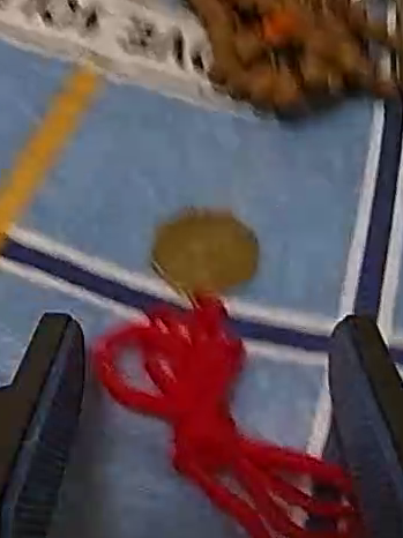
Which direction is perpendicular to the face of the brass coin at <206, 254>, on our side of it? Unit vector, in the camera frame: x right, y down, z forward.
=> x=0.11, y=-0.54, z=-0.83
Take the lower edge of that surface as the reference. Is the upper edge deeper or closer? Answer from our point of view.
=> deeper
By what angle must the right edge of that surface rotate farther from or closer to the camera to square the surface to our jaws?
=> turn it 6 degrees closer to the camera
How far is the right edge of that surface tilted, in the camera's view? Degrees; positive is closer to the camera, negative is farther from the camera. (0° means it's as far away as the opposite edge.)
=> -8
